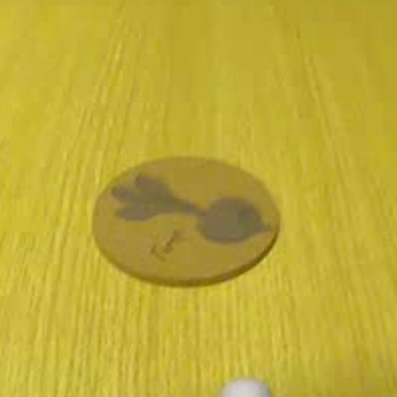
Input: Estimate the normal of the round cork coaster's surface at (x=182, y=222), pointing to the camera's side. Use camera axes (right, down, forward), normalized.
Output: [0.08, -0.75, -0.65]
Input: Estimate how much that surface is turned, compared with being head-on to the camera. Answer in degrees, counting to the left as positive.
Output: -5
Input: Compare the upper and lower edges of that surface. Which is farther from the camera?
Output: Upper
